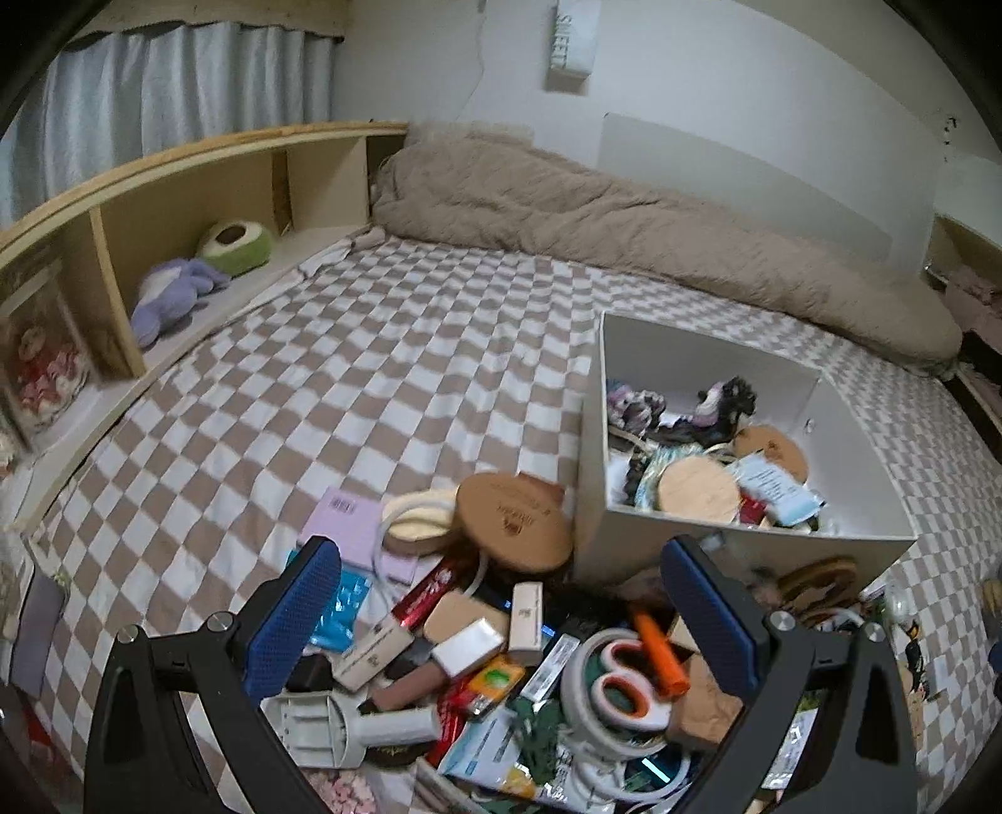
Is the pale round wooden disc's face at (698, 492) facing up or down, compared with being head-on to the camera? up
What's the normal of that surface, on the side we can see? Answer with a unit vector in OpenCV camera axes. (-0.17, -0.63, -0.76)
